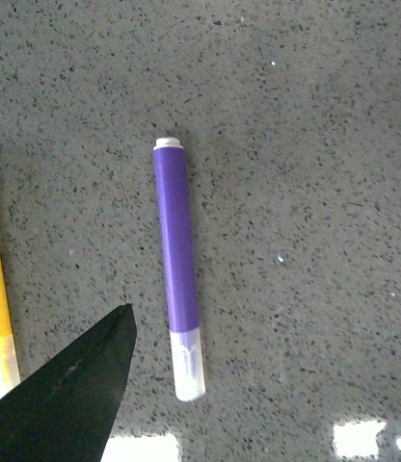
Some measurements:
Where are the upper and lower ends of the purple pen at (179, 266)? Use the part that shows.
(166, 137) and (193, 400)
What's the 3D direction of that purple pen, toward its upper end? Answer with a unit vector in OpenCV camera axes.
x=-0.10, y=-0.99, z=0.00
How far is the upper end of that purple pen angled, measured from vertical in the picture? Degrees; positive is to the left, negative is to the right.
6
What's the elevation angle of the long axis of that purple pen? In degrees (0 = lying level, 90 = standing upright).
1 deg
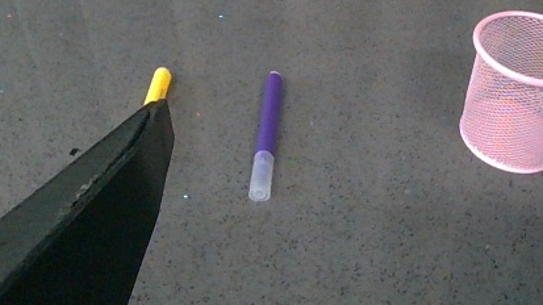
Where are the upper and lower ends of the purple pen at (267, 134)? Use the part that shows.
(276, 71) and (257, 201)
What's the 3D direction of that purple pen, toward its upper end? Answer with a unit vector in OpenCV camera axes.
x=0.09, y=-0.73, z=0.67
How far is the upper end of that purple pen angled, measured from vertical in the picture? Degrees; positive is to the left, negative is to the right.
-8
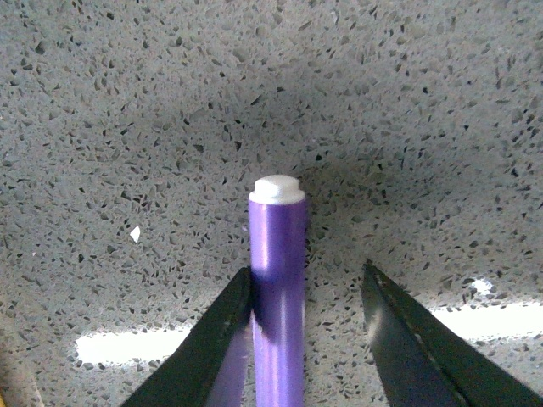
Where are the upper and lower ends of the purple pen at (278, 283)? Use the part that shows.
(278, 175) and (277, 406)
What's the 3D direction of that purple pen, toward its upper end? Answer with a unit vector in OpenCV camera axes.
x=0.00, y=-0.96, z=-0.27
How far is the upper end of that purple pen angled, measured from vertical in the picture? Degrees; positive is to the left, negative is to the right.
0
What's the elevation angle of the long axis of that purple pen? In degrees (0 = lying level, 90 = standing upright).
5 deg
